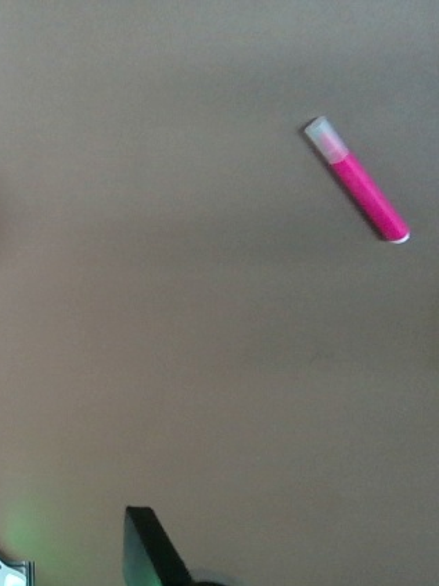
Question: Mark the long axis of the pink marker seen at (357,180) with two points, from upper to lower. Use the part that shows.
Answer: (312,121) and (403,241)

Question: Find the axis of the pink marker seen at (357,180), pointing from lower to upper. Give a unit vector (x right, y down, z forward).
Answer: (-0.58, -0.66, -0.48)

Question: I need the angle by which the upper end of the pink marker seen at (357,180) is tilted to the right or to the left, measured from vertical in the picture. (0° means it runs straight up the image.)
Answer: left by 38°

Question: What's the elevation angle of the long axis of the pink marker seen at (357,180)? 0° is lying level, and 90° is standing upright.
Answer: 1°

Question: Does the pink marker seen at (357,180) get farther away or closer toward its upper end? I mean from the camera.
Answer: closer

